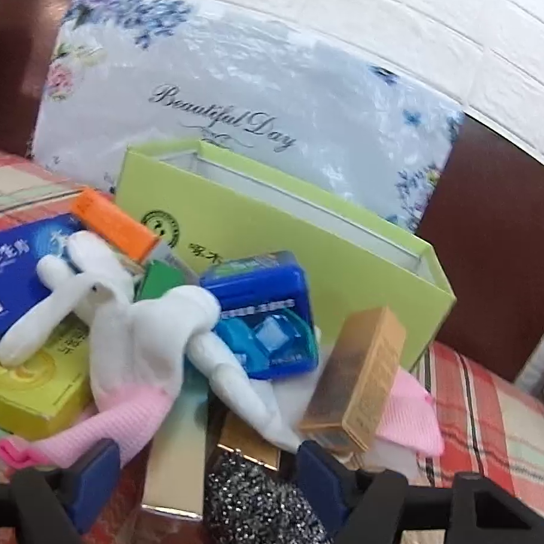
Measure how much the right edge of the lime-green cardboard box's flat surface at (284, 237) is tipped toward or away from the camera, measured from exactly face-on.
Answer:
Toward by 12°
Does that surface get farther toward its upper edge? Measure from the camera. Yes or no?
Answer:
No
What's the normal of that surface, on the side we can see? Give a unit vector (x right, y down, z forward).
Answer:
[-0.22, 0.33, -0.92]
